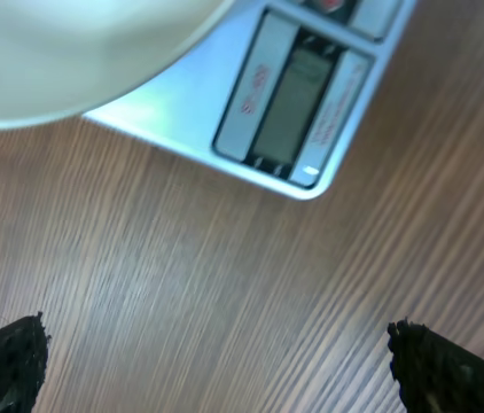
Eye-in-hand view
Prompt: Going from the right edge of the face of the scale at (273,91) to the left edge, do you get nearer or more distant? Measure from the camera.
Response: Nearer

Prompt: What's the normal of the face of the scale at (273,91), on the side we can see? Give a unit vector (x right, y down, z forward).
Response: x=0.11, y=0.29, z=-0.95

